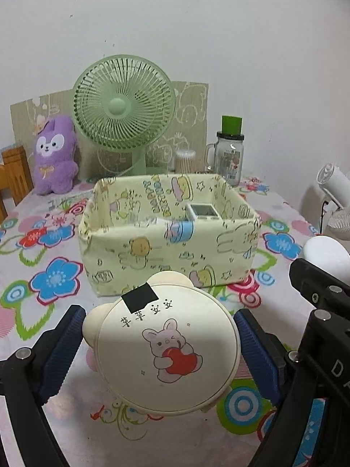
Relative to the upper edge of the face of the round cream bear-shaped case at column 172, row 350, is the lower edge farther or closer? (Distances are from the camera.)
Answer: Closer
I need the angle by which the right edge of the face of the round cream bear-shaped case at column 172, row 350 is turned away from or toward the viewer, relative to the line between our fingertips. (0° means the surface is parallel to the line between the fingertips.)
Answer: 3 degrees toward
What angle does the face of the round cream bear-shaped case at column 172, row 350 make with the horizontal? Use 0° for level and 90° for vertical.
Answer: 7 degrees
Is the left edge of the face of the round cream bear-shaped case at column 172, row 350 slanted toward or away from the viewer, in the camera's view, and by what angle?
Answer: 1 degree toward
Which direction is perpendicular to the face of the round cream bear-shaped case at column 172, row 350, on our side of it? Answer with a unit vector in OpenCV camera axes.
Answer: (0.02, -0.76, -0.65)
